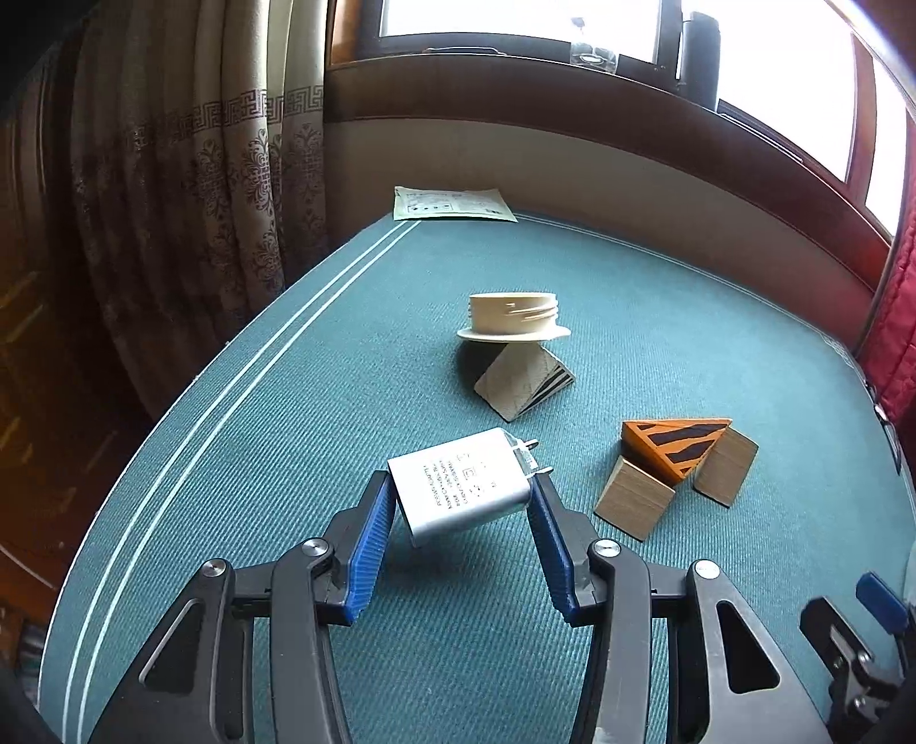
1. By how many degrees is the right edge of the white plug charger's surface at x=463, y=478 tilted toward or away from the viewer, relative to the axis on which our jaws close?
Away from the viewer by 3 degrees
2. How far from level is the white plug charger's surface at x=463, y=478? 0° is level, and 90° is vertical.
4 degrees
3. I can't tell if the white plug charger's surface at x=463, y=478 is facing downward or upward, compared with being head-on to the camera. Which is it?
Upward
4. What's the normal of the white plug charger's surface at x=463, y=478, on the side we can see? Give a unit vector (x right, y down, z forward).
[0.06, -0.67, -0.74]
